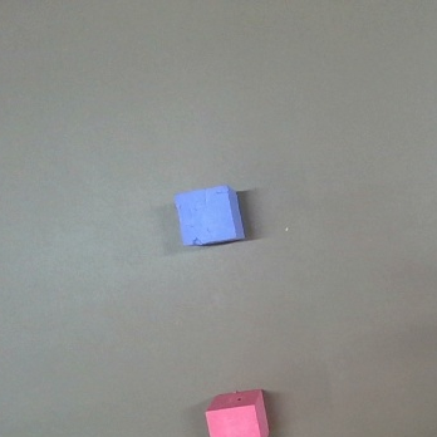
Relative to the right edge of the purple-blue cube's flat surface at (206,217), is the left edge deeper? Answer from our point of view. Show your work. Normal (right, down, forward): [-0.21, -0.06, -0.97]
Result: Yes
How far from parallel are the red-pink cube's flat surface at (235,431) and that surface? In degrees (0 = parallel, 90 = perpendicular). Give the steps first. Normal (right, down, forward): [-0.22, -0.06, -0.97]
Other normal: [-0.21, -0.06, -0.97]
Result: 0 degrees
